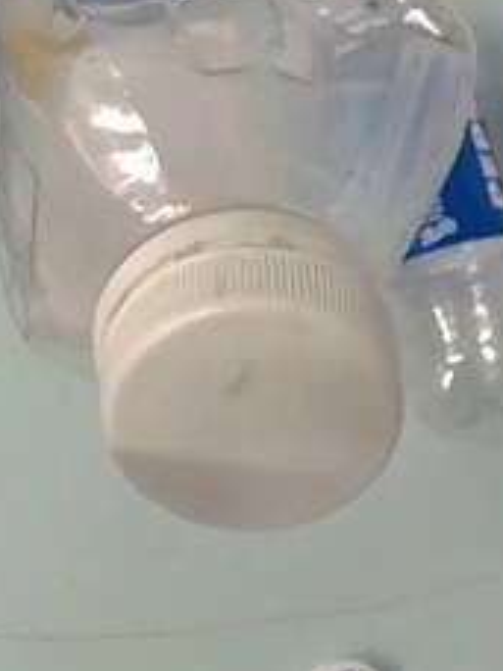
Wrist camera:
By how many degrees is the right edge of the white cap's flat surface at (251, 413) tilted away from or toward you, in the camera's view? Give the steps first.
Normal (right, down, forward): (0.07, 0.56, -0.82)
Result: Away by 5 degrees.
